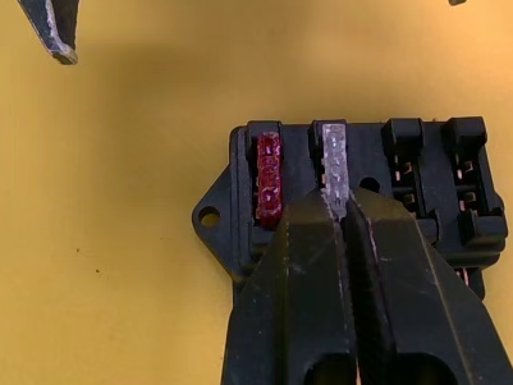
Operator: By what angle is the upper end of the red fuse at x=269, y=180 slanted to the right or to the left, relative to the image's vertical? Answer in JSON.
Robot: {"direction": "none", "degrees": 0}
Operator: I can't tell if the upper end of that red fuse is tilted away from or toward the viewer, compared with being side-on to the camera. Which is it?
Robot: away
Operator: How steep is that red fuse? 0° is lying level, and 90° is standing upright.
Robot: 7°
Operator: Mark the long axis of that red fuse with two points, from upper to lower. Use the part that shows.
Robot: x=269, y=133 and x=269, y=228
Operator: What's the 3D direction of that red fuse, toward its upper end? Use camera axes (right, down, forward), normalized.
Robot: [0.00, -0.98, 0.21]
